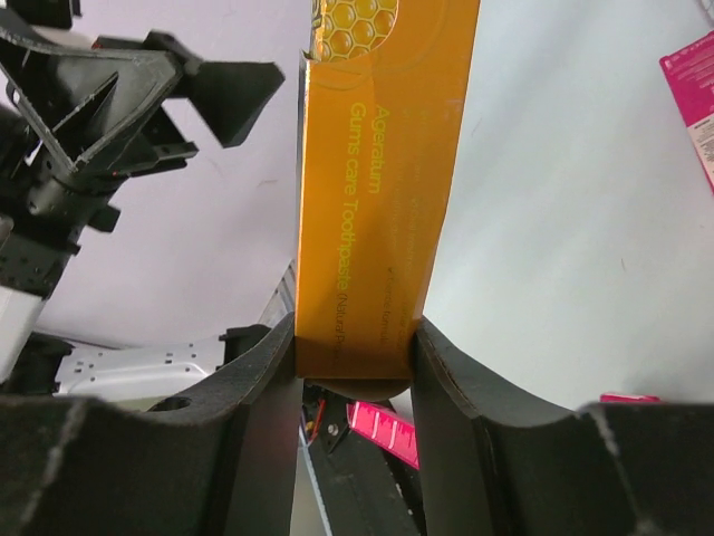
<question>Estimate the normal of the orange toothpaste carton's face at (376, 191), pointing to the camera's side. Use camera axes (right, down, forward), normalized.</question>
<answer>x=0.09, y=0.33, z=-0.94</answer>
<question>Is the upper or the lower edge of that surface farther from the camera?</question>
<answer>lower</answer>
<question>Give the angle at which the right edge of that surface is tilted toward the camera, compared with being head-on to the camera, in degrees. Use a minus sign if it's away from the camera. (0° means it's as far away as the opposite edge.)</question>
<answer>-8</answer>
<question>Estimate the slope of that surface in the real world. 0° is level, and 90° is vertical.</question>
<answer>73°</answer>
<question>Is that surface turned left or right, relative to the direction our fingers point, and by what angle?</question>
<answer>7° right</answer>
